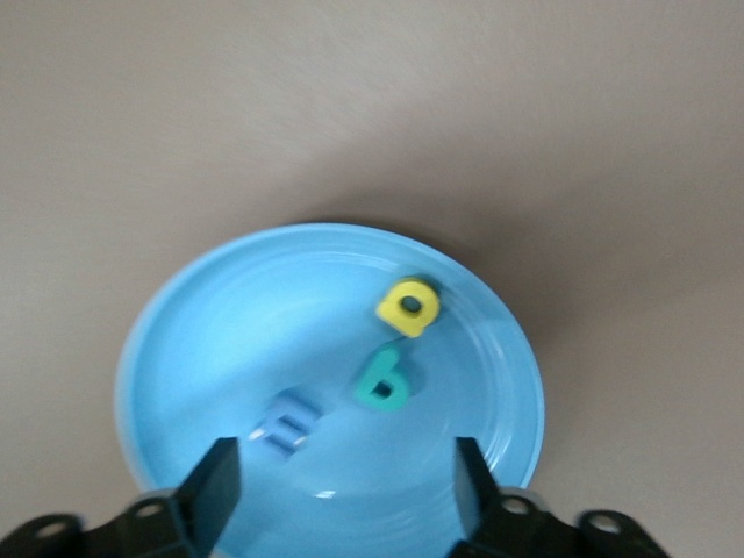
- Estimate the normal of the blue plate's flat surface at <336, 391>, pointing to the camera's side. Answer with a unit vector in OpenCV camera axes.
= x=-0.03, y=0.27, z=-0.96
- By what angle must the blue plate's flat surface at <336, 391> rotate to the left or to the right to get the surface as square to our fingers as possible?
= turn it 1 degree to the right
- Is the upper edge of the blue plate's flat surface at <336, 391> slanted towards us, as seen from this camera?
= yes
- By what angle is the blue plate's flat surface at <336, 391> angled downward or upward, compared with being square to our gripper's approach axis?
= 11 degrees downward
